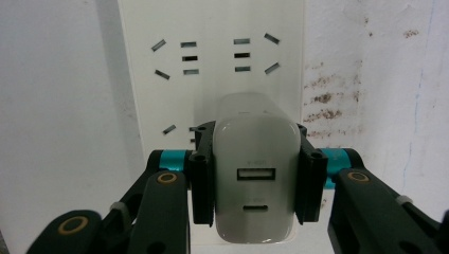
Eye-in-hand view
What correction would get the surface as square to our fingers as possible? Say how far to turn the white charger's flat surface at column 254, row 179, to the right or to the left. Turn it right by 1°
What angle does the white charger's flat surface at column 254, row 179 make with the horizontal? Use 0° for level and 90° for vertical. 0°
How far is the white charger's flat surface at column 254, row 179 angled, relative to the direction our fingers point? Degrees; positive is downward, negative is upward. -2
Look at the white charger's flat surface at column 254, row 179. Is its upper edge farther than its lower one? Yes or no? No
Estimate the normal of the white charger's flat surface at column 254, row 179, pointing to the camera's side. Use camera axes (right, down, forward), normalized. x=-0.01, y=0.27, z=-0.96
